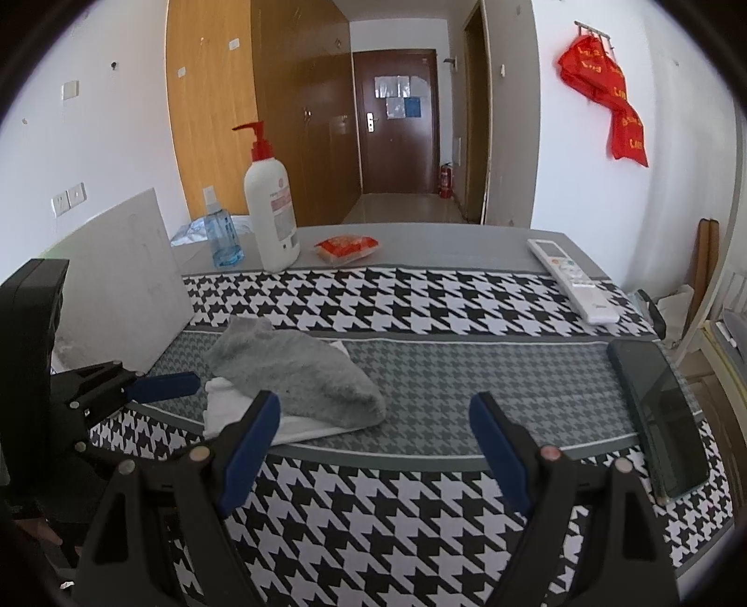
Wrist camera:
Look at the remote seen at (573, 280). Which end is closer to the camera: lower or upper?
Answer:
The lower end
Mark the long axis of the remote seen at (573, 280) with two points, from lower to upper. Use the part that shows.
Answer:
(610, 328) and (532, 235)
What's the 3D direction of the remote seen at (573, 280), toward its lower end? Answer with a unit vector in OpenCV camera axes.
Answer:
x=-0.07, y=0.58, z=-0.81
